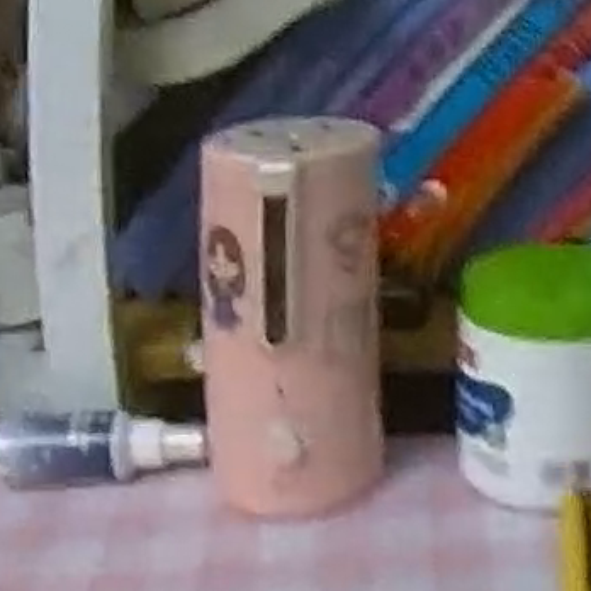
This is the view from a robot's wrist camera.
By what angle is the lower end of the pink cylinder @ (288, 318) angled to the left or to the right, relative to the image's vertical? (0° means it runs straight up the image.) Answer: right by 1 deg
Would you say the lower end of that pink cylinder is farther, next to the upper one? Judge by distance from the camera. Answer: yes
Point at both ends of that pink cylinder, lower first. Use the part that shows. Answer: (297, 518) and (291, 119)
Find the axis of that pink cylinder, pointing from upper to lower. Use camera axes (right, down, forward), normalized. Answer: (0.04, 0.95, 0.32)
